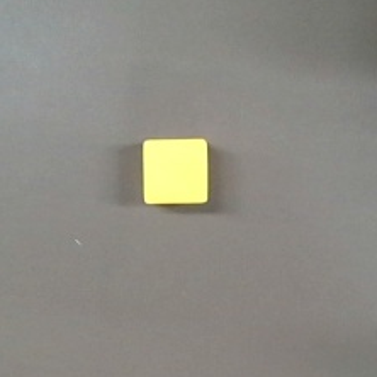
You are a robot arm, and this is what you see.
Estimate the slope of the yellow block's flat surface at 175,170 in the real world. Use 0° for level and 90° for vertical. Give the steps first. Normal (right, down, forward): [0.01, 0.00, -1.00]
Up: [0.00, 0.03, -1.00]
Result: 2 degrees.
